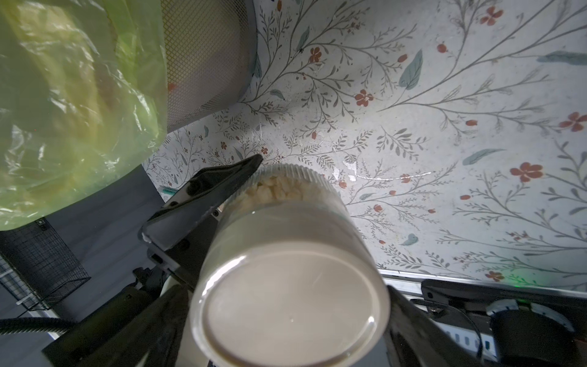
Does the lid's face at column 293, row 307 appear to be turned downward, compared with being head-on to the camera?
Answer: yes
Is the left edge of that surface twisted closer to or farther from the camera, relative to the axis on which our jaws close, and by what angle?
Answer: 1 deg closer to the camera
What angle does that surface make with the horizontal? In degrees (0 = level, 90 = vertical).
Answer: 34 deg
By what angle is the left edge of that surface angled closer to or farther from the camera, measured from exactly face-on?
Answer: 4 deg closer to the camera
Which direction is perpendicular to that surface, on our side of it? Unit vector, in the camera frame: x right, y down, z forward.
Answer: (0.05, 0.41, -0.91)
